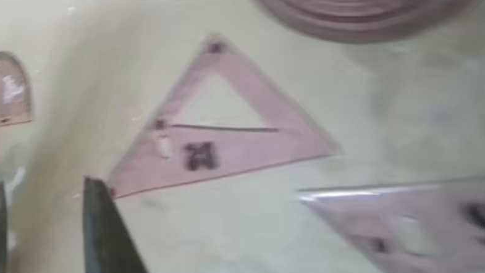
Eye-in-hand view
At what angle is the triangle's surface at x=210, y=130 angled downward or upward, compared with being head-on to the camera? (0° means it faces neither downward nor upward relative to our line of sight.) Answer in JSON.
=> {"direction": "up", "degrees": 1}
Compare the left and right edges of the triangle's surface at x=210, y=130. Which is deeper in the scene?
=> Left.
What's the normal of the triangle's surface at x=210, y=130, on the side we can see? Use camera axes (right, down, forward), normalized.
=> [-0.45, 0.00, -0.89]
